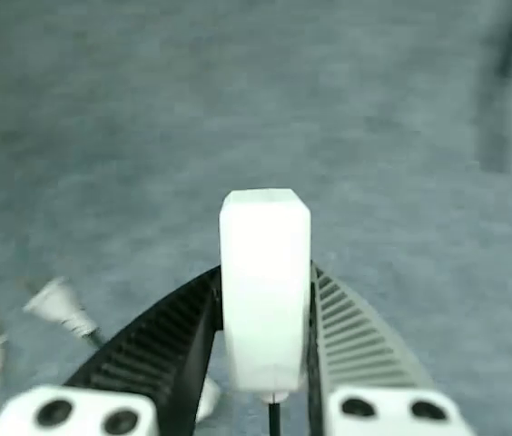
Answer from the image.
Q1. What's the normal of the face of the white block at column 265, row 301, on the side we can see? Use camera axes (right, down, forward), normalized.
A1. [-0.01, 0.29, -0.96]

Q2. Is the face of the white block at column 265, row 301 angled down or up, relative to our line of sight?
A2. Down.

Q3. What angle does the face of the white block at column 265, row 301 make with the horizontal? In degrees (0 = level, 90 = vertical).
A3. 7 degrees.

